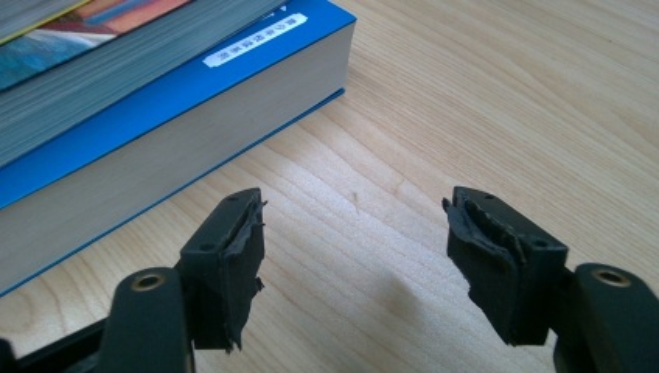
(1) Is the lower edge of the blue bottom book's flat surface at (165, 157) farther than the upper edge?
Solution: Yes
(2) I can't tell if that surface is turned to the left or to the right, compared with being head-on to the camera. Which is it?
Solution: To the right
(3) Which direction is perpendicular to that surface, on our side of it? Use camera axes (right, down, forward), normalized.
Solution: [0.68, 0.65, -0.35]
